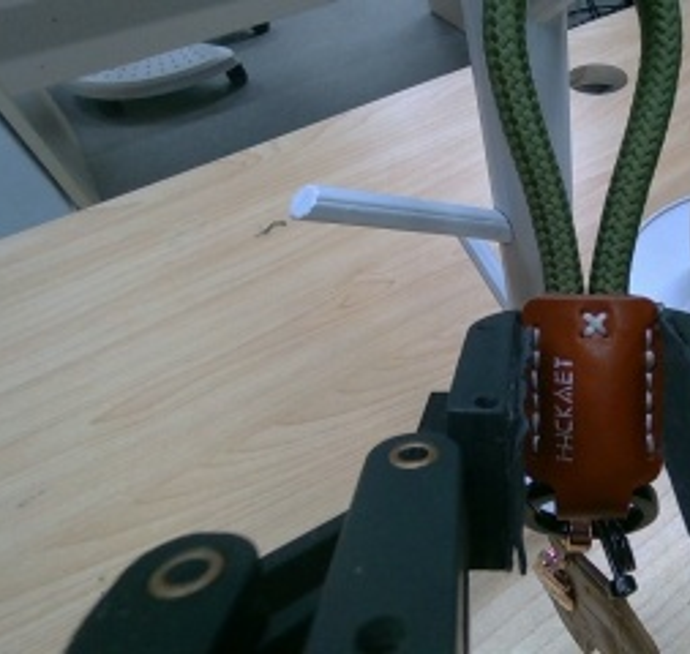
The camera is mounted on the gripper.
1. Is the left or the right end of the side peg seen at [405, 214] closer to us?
The left end
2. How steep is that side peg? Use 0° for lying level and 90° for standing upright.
35°
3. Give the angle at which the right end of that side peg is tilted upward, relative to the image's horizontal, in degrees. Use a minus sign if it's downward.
-8
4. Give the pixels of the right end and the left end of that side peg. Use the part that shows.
[512, 228] and [290, 198]
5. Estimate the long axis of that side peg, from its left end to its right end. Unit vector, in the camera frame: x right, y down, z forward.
(0.87, -0.02, 0.49)
